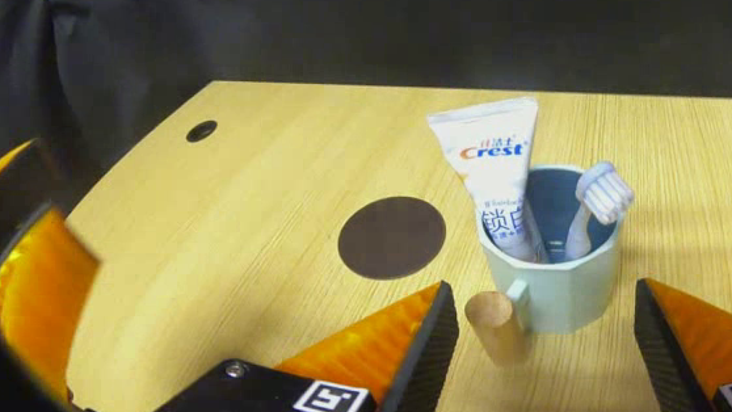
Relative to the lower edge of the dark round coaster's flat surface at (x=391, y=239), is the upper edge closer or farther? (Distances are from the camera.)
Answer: farther
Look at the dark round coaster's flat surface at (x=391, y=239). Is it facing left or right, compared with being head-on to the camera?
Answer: left
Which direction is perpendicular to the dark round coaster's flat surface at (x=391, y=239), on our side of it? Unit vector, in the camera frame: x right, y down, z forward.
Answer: (-0.33, -0.66, -0.68)
